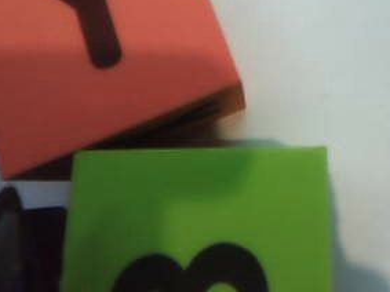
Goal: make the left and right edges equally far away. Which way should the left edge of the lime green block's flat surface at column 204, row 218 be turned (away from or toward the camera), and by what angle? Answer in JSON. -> {"turn": "toward", "degrees": 4}
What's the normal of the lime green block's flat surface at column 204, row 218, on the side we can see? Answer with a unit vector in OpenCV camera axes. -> x=-0.09, y=-0.07, z=-0.99
